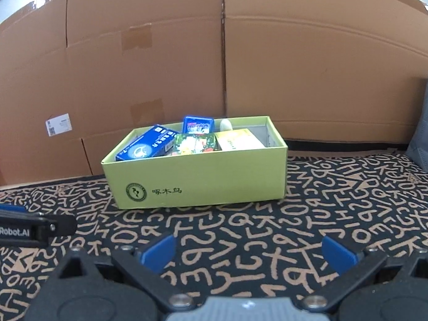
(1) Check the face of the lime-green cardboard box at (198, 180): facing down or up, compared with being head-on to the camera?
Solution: down
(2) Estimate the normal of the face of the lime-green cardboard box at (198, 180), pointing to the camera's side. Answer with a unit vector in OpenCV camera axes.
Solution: x=-0.05, y=0.45, z=-0.89
